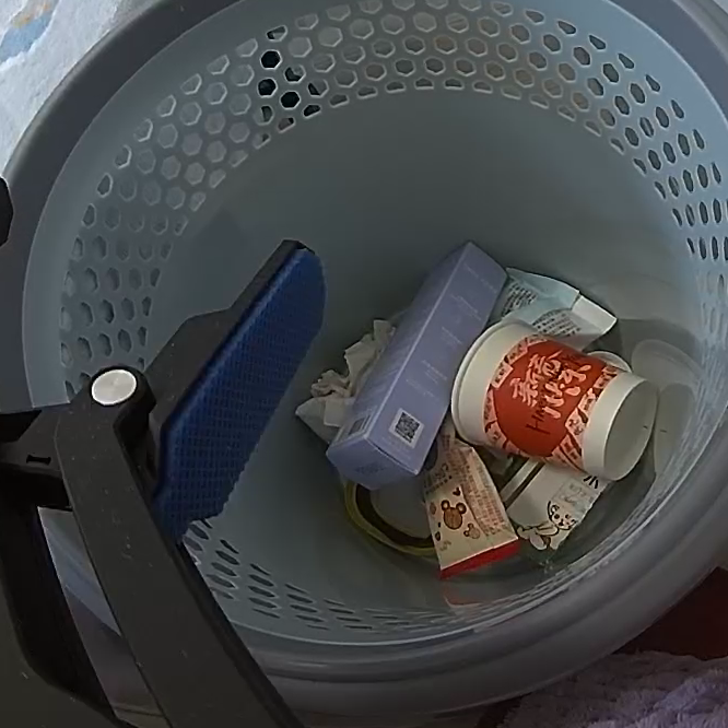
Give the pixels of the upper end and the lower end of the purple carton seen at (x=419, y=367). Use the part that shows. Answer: (x=479, y=247) and (x=360, y=486)
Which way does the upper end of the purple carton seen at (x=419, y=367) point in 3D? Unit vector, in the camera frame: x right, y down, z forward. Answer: (0.43, -0.74, 0.51)
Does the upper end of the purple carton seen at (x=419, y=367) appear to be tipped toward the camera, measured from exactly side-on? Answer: no
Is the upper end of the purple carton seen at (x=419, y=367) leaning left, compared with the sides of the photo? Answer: no
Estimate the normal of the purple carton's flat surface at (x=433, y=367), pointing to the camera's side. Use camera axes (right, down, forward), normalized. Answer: (0.48, -0.30, -0.83)
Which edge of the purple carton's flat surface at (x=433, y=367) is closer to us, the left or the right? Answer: left
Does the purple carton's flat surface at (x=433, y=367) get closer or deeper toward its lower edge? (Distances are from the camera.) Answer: closer
